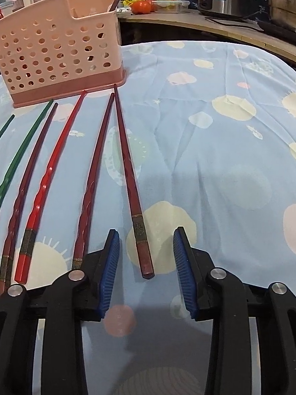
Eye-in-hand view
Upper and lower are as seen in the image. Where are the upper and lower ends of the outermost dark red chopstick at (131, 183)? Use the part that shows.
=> (115, 87) and (149, 279)
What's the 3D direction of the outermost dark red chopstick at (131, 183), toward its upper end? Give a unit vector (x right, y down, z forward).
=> (-0.18, -0.81, 0.55)
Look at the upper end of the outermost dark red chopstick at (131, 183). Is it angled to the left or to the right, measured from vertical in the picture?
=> Left
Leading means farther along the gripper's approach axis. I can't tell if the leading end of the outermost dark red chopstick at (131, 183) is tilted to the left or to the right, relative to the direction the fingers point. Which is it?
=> Left
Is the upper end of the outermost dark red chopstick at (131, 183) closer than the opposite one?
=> No
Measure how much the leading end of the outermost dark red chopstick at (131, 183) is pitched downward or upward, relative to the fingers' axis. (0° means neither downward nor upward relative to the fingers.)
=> 38 degrees up
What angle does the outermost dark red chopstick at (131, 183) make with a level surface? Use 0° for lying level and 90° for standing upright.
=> 0 degrees
